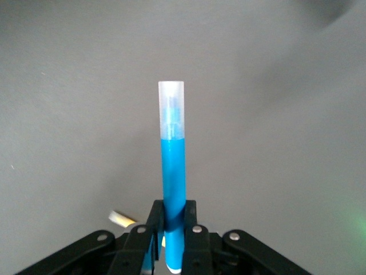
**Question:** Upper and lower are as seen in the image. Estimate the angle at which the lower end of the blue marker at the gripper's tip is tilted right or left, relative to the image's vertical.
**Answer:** 1 degree right.

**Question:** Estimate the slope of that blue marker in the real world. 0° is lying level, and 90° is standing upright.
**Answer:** 13 degrees.

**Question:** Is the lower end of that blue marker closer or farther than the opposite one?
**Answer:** Farther.

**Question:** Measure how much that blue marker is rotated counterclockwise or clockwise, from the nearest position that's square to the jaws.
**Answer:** 0 degrees.

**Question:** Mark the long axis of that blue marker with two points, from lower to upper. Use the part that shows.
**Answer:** (x=176, y=273) and (x=171, y=81)

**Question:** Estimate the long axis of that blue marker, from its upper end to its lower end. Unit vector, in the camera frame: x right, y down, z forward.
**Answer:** [0.02, 0.99, 0.11]

